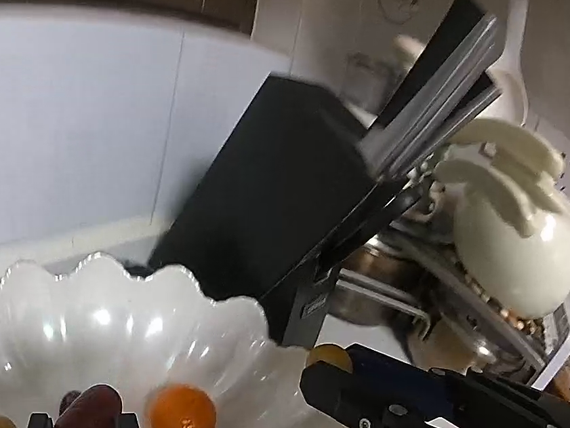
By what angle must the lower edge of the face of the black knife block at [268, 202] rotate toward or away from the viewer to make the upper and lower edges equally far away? Turn it 7 deg toward the viewer.
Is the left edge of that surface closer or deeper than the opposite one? Deeper.
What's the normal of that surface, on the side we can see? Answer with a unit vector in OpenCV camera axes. (-0.54, 0.11, -0.84)
